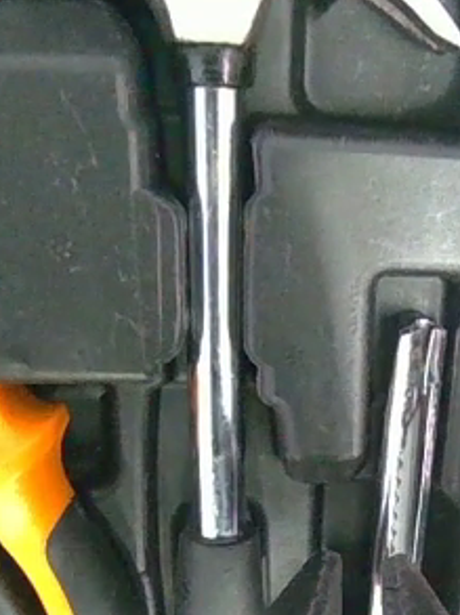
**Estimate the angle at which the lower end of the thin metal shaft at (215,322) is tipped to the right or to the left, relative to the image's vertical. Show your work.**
Ends: lower (220,540); upper (211,86)
Result: right by 1 deg

